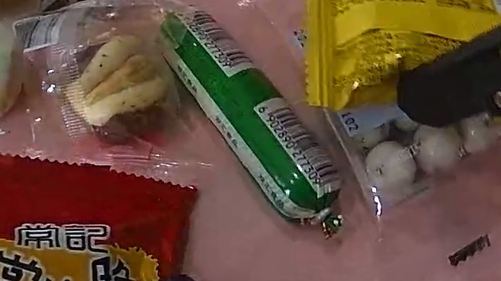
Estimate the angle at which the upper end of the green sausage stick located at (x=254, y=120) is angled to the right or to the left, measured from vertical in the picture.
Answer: to the left by 37 deg
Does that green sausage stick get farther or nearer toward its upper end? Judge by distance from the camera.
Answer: farther
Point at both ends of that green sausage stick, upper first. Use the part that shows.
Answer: (x=168, y=12) and (x=334, y=232)
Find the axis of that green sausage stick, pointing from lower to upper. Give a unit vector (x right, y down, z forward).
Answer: x=-0.56, y=-0.75, z=0.36
